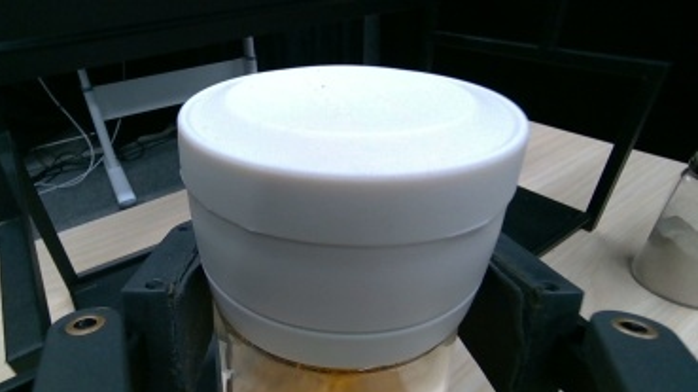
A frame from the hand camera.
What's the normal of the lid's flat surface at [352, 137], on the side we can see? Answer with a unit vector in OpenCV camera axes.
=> (0.06, -0.85, -0.53)
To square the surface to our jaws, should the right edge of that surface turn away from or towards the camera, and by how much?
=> 0°
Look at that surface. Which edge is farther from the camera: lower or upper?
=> The upper edge
